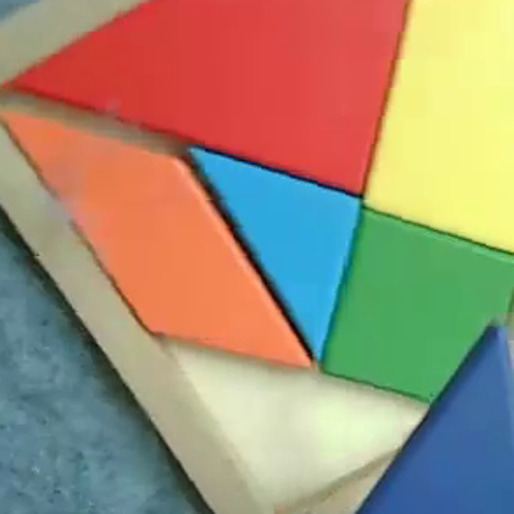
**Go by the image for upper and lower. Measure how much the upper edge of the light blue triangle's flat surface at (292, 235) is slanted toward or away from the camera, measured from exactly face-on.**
3 degrees toward the camera.

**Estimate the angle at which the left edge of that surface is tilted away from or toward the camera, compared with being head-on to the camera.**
4 degrees away from the camera.

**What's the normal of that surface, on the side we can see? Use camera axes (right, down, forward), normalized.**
(-0.11, 0.07, -0.99)

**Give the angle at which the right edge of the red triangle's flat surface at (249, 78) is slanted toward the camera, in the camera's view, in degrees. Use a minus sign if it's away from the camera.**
7

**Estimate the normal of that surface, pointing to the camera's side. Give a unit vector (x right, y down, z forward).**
(-0.12, 0.03, -0.99)

